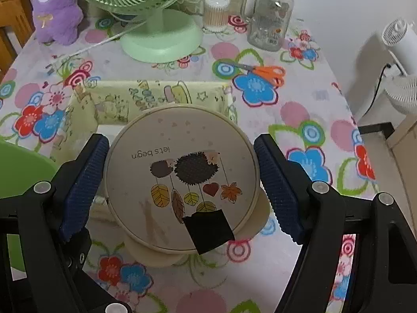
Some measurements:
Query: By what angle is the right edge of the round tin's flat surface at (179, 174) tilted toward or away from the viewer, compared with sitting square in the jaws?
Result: 1 deg toward the viewer.
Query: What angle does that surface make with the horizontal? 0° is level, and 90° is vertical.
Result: 14 deg.
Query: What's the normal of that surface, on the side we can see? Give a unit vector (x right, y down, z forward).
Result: (0.08, -0.21, -0.97)
